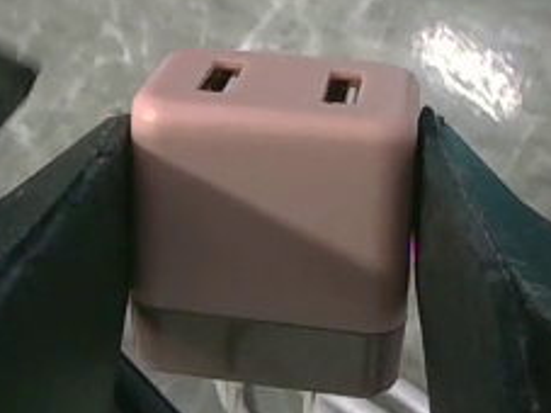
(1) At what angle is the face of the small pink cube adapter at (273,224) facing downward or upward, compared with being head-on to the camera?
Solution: downward by 26°
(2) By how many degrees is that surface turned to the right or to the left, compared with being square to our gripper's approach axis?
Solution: to the left by 6°
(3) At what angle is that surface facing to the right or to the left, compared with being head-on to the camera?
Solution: to the left by 9°
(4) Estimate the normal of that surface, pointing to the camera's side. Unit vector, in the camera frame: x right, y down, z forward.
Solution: x=-0.13, y=0.43, z=-0.90
